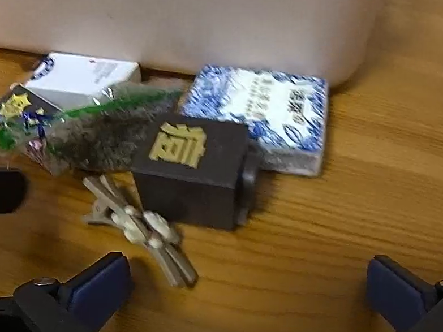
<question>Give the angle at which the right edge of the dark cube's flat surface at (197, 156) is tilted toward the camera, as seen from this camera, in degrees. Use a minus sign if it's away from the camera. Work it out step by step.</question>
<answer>Normal (right, down, forward): (-0.02, -0.64, -0.77)
Result: 5</answer>
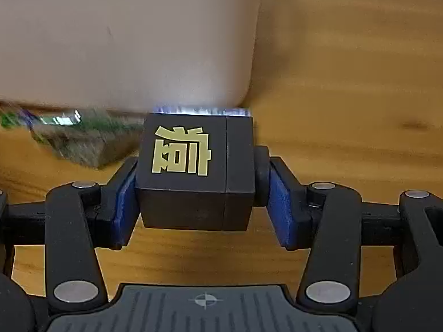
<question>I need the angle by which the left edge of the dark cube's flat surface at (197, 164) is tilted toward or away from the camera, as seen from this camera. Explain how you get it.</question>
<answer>Normal (right, down, forward): (0.07, -0.60, -0.80)
Result: toward by 2°</answer>
